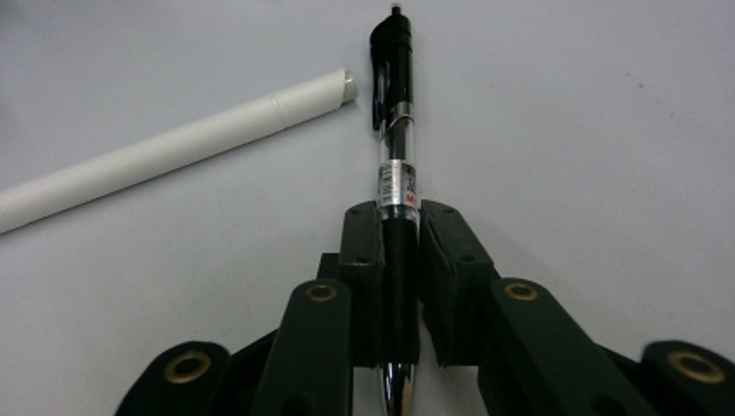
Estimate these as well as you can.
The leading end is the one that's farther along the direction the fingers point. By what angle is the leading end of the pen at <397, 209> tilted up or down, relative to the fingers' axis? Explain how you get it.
Ends: upper <388, 4>; lower <404, 415>
Axis, lower to upper (right, down, forward): (0.00, -0.91, 0.42)
Fingers: (-0.01, -0.31, 0.95)
Result: up by 47 deg
